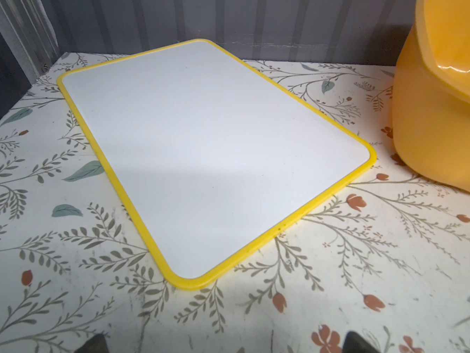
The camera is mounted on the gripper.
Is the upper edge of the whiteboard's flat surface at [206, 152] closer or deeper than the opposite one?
Deeper
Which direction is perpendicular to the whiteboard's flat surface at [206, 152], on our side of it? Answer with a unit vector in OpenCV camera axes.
[0.05, -0.69, -0.72]
